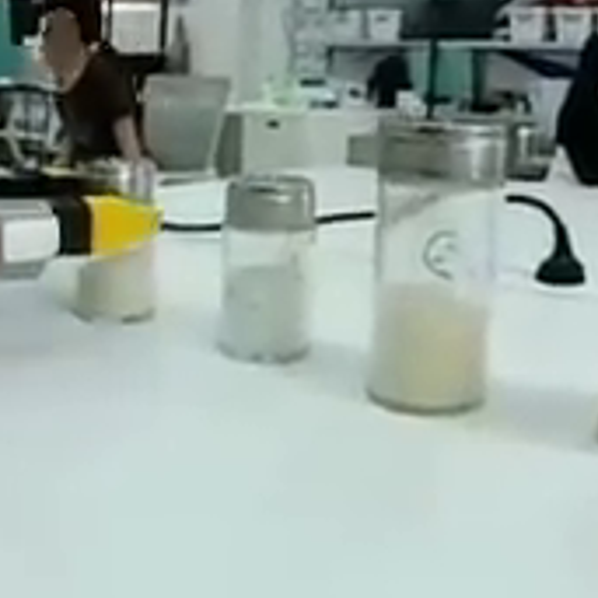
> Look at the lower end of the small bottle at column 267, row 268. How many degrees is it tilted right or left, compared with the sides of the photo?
3° left
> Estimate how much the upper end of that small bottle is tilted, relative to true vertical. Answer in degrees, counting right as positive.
3
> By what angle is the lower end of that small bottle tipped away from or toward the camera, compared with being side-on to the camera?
13° away from the camera
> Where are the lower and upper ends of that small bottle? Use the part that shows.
column 262, row 362 and column 272, row 174
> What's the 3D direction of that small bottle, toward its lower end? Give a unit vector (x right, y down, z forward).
(-0.06, 0.97, 0.25)
